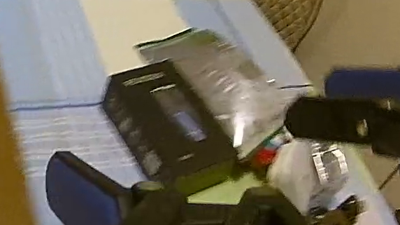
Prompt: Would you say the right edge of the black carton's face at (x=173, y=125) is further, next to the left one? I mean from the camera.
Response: yes

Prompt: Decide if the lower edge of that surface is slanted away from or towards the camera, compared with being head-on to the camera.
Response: towards

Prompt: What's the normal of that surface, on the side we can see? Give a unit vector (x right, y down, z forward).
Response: x=0.40, y=-0.66, z=-0.64

